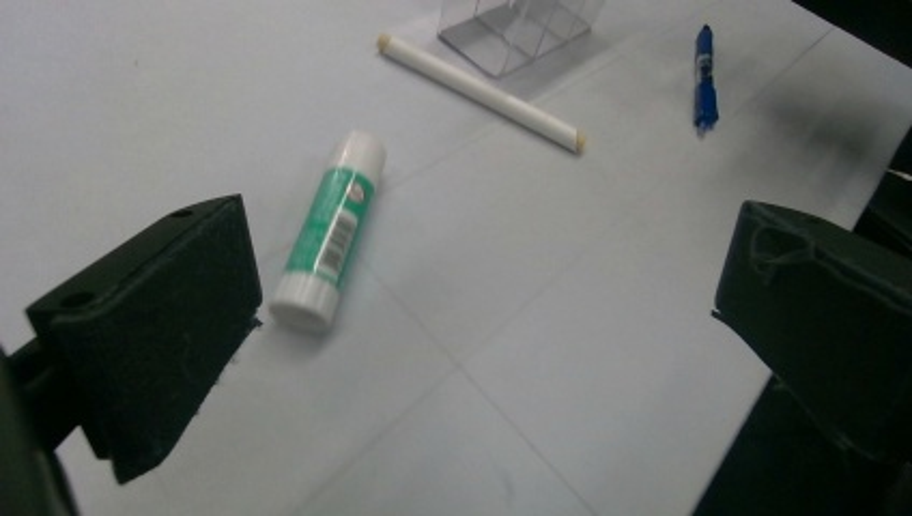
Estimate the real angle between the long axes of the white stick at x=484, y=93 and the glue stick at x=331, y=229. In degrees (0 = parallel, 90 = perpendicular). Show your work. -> Ends: left x=378, y=39; right x=585, y=145
Axis, right to left (right, down, forward): [-0.87, -0.48, 0.10]
Other ends: upper x=367, y=133; lower x=295, y=326
Other axis, lower to upper: [0.15, -0.83, 0.54]
Result: 71 deg
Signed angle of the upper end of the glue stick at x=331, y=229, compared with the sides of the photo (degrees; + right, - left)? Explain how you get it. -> Ends: upper x=367, y=133; lower x=295, y=326
Result: 21
